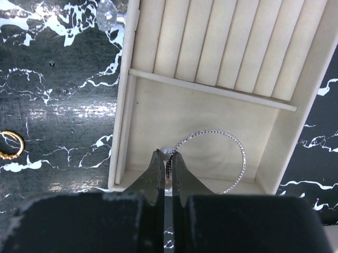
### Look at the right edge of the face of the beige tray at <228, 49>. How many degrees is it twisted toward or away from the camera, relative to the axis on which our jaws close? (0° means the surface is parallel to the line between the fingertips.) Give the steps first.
Normal (right, down, forward): (0.12, 0.30, -0.95)
Line between the fingertips: (1.00, -0.01, -0.01)
Result: away from the camera by 7 degrees

